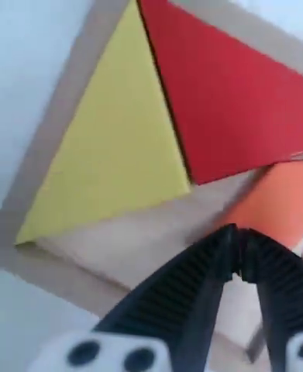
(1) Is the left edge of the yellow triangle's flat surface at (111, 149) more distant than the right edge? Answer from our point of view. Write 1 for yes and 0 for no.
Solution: 1
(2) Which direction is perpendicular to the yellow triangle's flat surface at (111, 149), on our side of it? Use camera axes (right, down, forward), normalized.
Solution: [-0.31, 0.15, -0.94]
